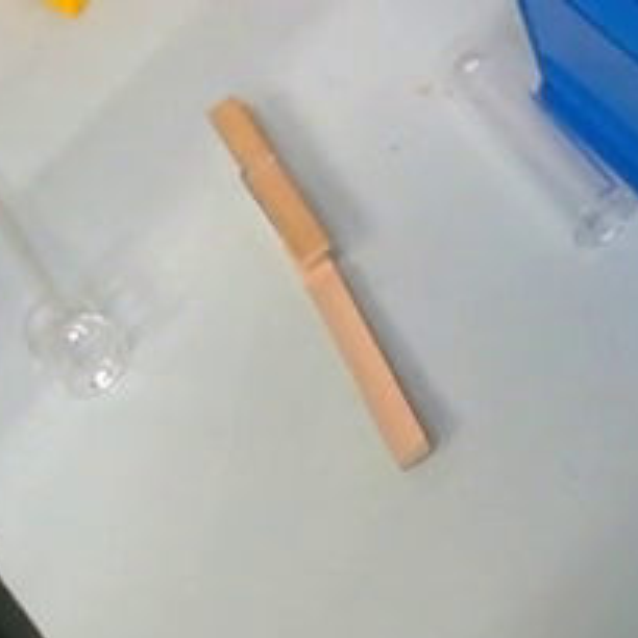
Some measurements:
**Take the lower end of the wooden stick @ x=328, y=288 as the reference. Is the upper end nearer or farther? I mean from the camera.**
farther

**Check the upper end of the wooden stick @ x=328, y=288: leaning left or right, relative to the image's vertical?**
left

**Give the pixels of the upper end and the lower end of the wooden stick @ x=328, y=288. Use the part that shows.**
x=226, y=98 and x=420, y=461

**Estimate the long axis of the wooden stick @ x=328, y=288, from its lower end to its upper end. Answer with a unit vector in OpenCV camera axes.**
x=-0.38, y=-0.69, z=0.61

